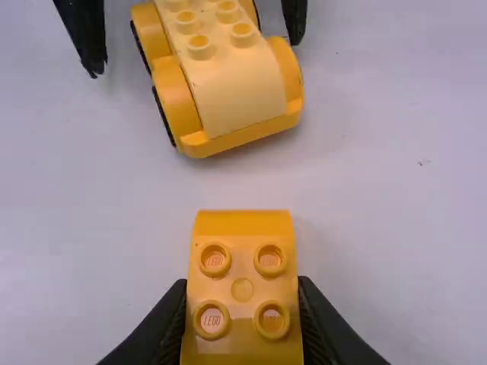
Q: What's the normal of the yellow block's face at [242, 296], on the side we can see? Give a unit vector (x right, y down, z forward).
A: [0.01, -0.44, -0.90]
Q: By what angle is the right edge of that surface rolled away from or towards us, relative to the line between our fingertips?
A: away by 1°
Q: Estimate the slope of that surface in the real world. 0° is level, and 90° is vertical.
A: 4°
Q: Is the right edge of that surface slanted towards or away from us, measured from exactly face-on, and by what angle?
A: 0°
